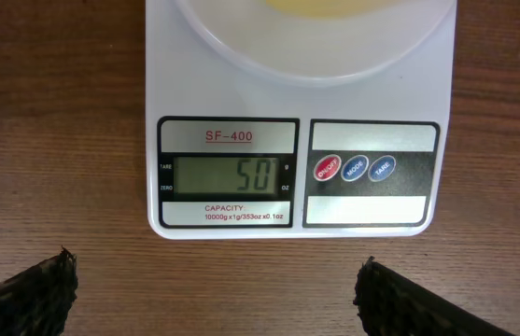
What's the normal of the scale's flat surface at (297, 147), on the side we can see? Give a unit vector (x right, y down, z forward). x=0.19, y=0.17, z=-0.97
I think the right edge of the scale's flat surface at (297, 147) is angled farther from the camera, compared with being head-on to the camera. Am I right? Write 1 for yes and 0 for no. 1
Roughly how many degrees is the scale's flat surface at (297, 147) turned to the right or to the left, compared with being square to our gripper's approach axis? Right by 4 deg.
